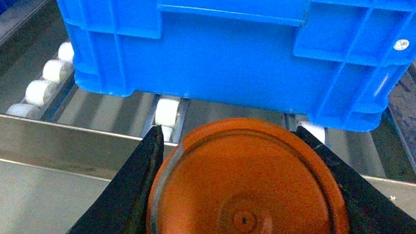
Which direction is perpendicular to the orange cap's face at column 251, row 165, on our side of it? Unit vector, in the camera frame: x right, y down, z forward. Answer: (0.06, -0.30, -0.95)
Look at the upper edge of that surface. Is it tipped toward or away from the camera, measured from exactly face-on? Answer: away from the camera
